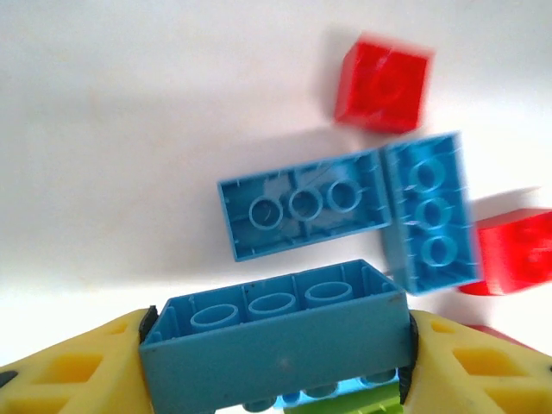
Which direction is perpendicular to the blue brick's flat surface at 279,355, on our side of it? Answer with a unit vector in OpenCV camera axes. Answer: x=0.04, y=0.03, z=-1.00
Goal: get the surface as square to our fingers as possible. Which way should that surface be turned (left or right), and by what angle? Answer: Turn it left by 4 deg.
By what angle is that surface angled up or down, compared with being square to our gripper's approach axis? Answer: Up by 24 deg.
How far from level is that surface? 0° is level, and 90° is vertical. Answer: 6 deg.
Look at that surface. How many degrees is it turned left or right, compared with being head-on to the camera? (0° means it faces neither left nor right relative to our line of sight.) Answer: Right by 3 deg.
